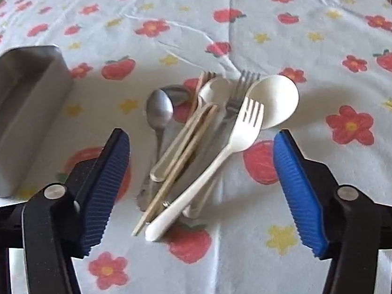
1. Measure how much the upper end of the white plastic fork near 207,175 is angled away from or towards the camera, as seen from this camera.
10° away from the camera
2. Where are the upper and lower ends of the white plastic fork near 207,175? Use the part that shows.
265,107 and 145,239
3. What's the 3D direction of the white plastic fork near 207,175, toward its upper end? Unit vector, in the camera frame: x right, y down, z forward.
[0.66, -0.72, 0.20]
